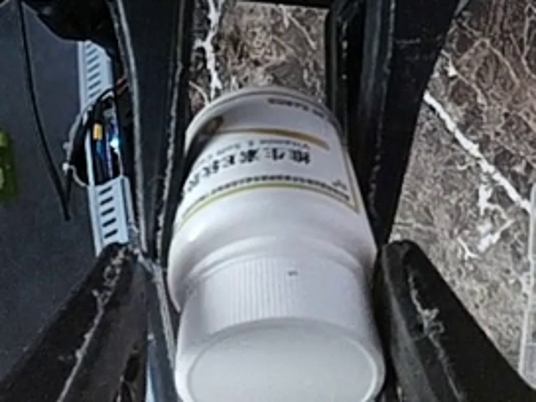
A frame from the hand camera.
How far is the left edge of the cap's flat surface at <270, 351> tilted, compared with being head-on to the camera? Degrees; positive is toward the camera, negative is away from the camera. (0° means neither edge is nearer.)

1

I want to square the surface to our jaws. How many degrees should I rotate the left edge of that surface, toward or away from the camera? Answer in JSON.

{"turn": "none", "degrees": 0}

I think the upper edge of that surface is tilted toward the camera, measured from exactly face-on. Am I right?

yes

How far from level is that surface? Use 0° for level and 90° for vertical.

57 degrees

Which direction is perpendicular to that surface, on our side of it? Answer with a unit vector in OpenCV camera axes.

(0.01, 0.56, -0.83)

